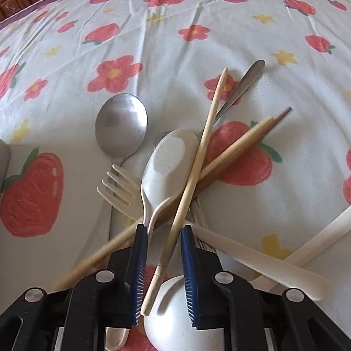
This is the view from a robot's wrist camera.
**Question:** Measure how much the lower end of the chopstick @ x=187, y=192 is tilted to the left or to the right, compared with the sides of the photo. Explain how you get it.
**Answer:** Ends: lower x=144, y=316; upper x=225, y=67
Result: To the left by 18°

